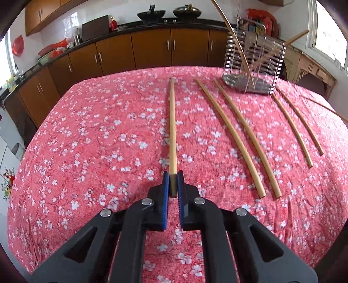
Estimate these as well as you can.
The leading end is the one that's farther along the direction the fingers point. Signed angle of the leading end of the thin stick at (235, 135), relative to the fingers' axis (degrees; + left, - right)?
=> 10
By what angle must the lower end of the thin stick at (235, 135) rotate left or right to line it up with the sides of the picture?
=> Turn it left by 30 degrees.
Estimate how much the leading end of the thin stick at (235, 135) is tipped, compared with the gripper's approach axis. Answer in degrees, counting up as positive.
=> 34
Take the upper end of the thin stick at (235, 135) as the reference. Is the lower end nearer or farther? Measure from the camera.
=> Nearer.
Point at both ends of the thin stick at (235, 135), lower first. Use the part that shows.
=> (264, 196) and (196, 78)
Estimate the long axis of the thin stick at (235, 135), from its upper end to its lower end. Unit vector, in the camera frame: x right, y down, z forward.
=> [0.16, 0.75, -0.64]
